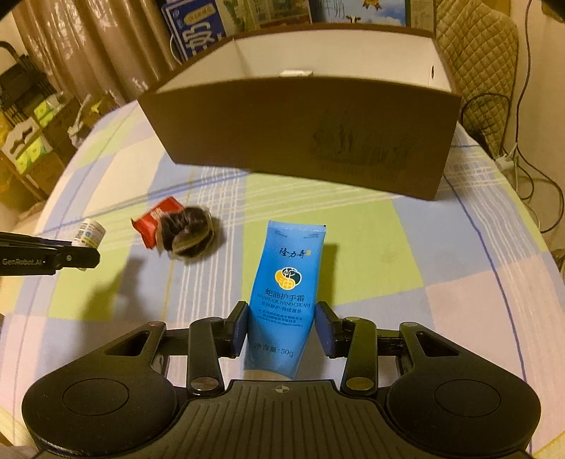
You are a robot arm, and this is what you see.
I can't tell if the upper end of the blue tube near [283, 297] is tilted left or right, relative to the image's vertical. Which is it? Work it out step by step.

Ends: upper [295, 219]; lower [269, 375]
Result: Right

